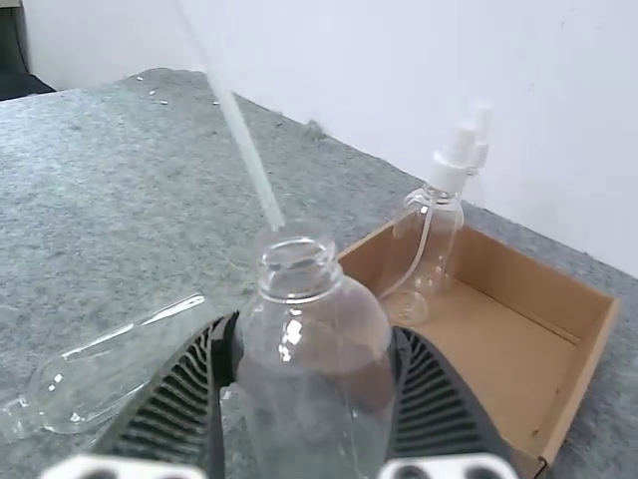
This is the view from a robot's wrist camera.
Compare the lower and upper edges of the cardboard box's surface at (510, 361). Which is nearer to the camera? the lower edge
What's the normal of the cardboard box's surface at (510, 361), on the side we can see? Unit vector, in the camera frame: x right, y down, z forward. [0.07, -0.80, -0.60]
